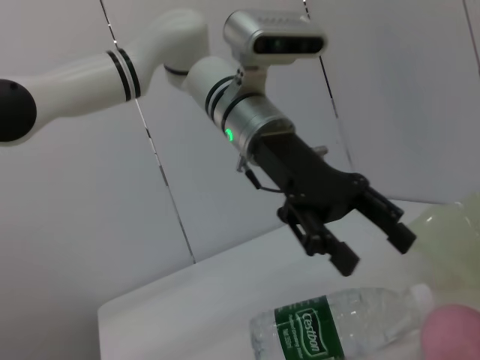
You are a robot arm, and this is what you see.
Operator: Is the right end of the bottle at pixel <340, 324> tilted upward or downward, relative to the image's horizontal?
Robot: up
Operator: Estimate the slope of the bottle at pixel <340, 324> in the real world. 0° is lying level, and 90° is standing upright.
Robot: 8°
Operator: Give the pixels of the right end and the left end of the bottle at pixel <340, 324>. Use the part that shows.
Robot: <435, 306> and <251, 341>
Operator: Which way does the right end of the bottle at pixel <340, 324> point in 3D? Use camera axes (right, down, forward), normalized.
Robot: x=0.98, y=-0.19, z=0.01
